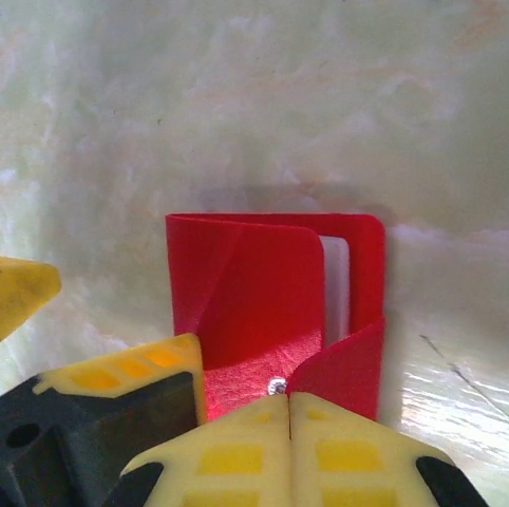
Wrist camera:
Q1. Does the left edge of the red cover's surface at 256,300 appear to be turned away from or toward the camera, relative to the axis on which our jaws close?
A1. away

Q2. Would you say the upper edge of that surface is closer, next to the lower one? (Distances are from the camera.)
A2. yes

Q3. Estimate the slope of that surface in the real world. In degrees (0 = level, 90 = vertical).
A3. 2°

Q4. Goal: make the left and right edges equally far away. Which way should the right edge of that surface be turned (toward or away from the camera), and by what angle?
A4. turn it 38° away from the camera

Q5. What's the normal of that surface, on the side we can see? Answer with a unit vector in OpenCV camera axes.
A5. x=-0.61, y=0.13, z=-0.78

